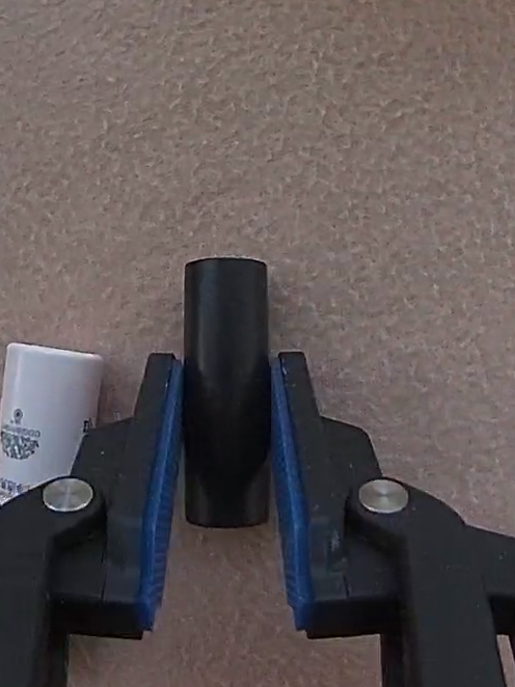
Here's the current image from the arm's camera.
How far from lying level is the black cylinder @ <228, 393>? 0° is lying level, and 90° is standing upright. 3°
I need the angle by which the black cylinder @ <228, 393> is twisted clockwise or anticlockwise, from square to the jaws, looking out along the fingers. 2° clockwise
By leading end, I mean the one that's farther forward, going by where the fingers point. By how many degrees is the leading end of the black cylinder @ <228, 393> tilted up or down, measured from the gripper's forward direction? 61° up
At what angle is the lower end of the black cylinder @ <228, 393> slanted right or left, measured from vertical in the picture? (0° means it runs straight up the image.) 2° left
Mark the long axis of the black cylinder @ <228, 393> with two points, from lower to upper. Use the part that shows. <224, 527> and <231, 257>
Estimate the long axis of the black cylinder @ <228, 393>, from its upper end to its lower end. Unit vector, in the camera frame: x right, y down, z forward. [-0.02, 1.00, -0.04]
